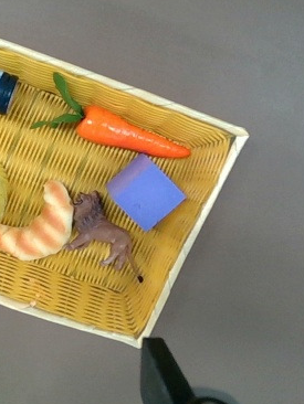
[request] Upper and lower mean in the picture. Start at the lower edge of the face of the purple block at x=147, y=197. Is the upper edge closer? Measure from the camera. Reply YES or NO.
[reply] YES
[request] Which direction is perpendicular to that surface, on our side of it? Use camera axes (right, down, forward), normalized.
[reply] x=0.15, y=0.26, z=-0.95
